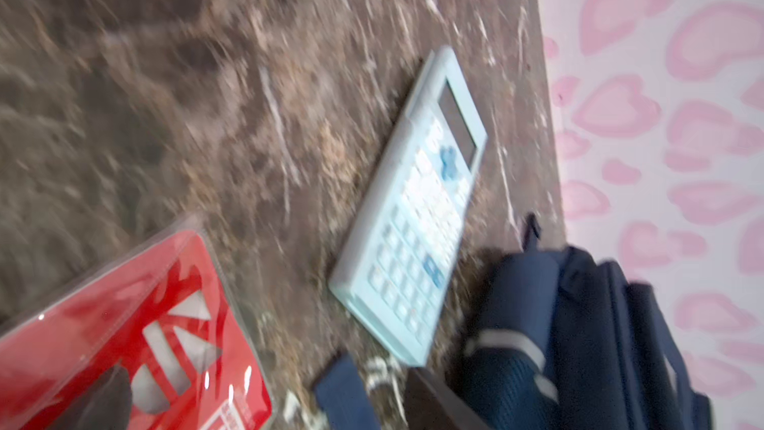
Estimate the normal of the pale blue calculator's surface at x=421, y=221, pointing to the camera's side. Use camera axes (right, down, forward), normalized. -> (0.84, 0.01, -0.55)
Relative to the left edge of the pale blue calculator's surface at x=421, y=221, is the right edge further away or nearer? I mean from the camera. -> Further away.
